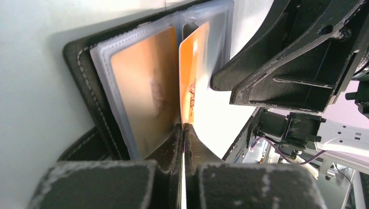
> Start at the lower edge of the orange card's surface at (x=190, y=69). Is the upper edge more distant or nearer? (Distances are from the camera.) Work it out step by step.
Normal (right, down, forward): x=0.86, y=0.22, z=-0.46
Result: nearer
